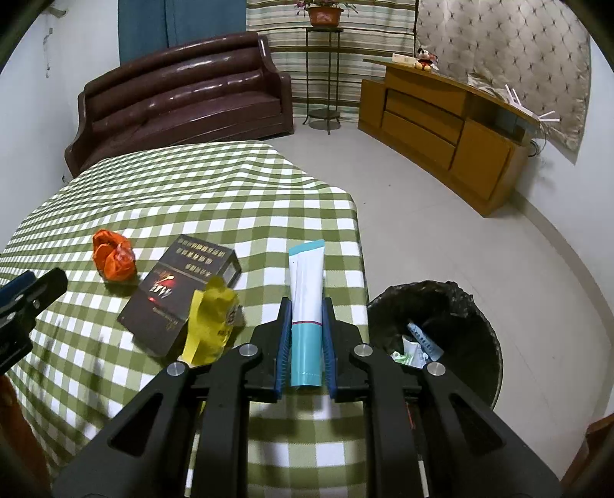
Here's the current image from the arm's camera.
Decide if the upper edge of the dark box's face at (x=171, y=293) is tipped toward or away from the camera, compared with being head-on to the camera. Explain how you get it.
Normal (right, down, forward): [-0.02, -0.66, -0.75]
Result: Away
